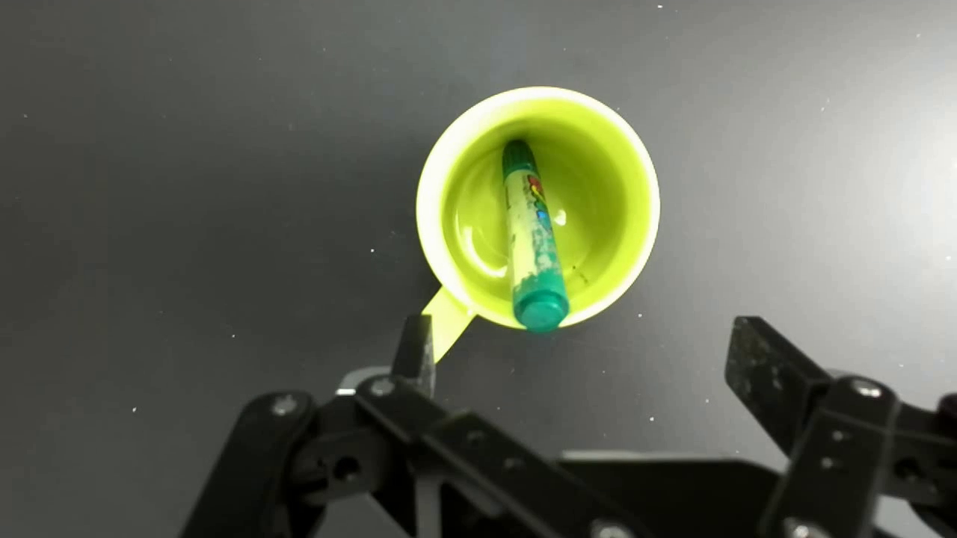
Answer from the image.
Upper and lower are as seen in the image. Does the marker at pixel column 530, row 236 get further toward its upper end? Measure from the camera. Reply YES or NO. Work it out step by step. Ends: upper column 514, row 139; lower column 545, row 332
Axis, lower to upper (right, down, forward): (-0.02, -0.63, 0.78)
Result: YES
